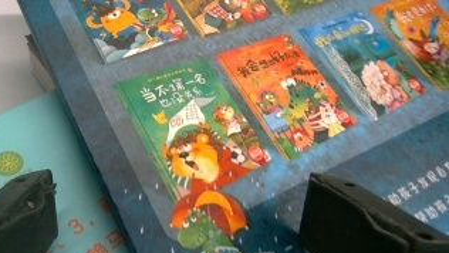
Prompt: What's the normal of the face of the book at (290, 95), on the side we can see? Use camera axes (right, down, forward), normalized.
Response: x=0.35, y=-0.49, z=-0.80

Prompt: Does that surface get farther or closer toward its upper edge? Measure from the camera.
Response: farther

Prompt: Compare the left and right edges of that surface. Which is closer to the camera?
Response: the left edge

